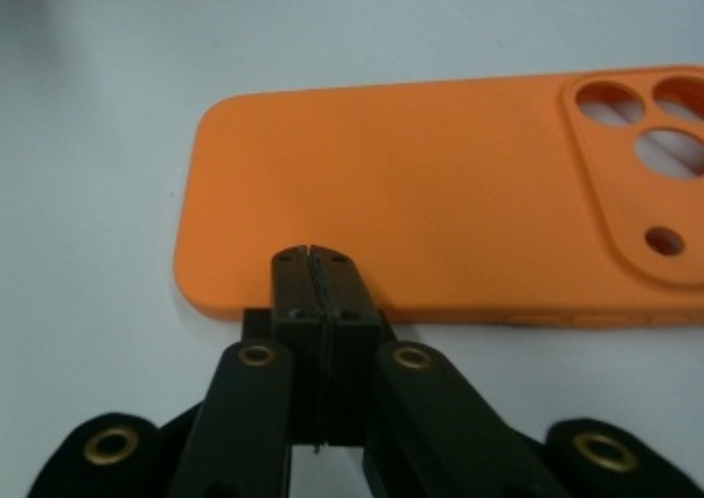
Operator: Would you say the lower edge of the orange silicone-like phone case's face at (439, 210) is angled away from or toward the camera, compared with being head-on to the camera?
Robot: Toward
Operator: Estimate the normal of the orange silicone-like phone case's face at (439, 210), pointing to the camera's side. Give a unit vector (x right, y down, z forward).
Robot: (-0.04, -0.45, -0.89)
